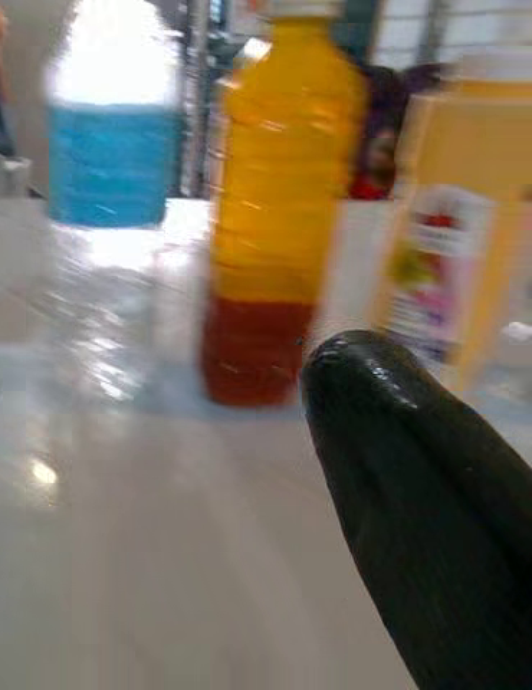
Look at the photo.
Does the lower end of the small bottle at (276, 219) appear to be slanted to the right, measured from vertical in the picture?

no

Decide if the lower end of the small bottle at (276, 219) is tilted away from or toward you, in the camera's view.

away

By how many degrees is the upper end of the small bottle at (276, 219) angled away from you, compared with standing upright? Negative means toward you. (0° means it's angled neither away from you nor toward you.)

3

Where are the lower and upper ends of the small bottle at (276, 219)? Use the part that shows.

(242, 407) and (317, 0)

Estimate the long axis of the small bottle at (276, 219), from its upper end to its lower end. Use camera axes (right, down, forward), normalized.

[-0.17, 0.91, 0.38]

